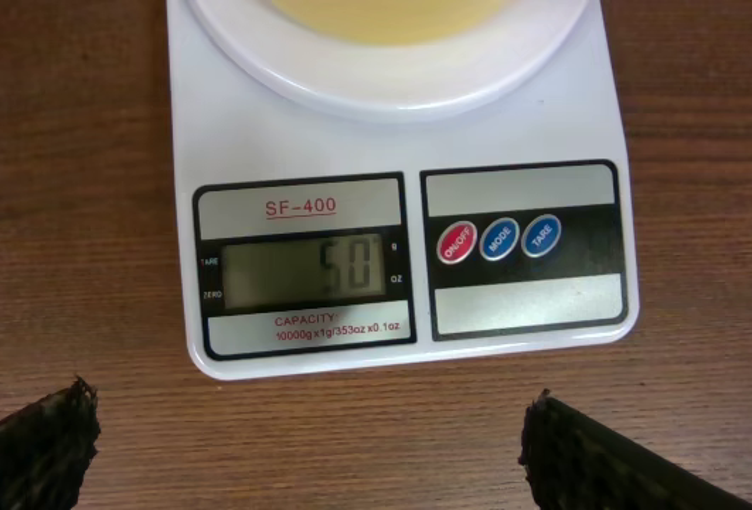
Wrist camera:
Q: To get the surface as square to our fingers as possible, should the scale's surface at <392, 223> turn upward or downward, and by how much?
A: turn it 28 degrees down
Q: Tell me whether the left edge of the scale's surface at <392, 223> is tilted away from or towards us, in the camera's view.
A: towards
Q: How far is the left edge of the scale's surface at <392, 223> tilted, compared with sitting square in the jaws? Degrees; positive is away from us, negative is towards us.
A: -3
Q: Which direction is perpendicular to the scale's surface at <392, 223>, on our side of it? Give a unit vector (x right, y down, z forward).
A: x=0.18, y=-0.04, z=-0.98
